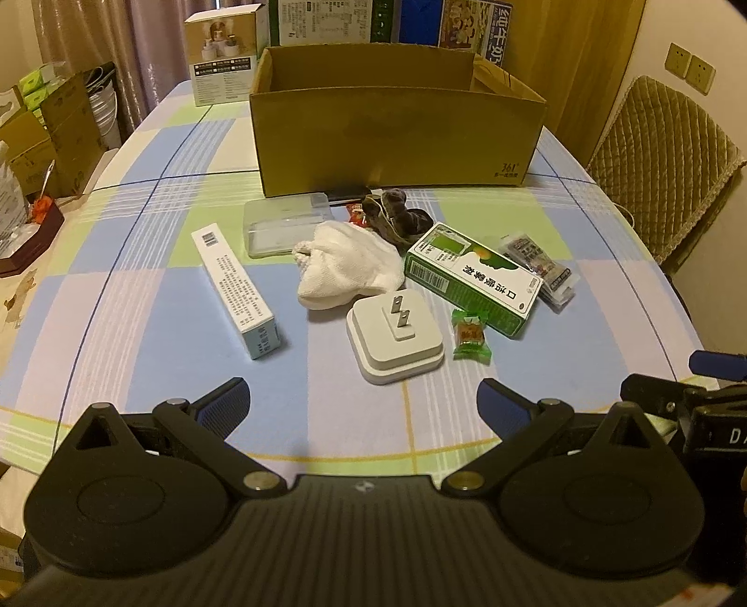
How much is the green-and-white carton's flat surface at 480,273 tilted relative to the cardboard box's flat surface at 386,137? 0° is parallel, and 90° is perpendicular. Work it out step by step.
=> Normal (right, down, forward): (0.06, -0.60, -0.80)
Other normal: (0.19, 0.82, -0.54)
Result: 87 degrees
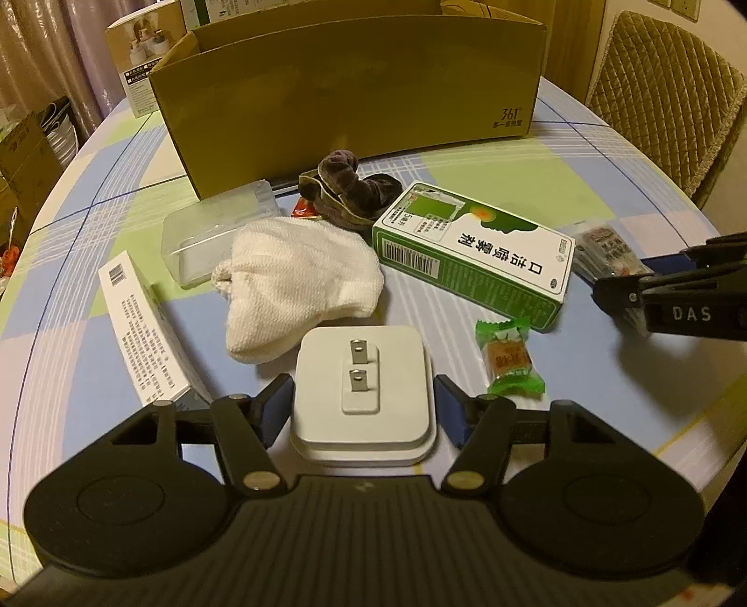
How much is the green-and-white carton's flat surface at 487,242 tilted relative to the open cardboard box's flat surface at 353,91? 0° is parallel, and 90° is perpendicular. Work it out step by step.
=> Normal (right, down, forward): (-0.05, -0.58, -0.81)
Other normal: (0.30, 0.80, -0.52)
Result: 87 degrees
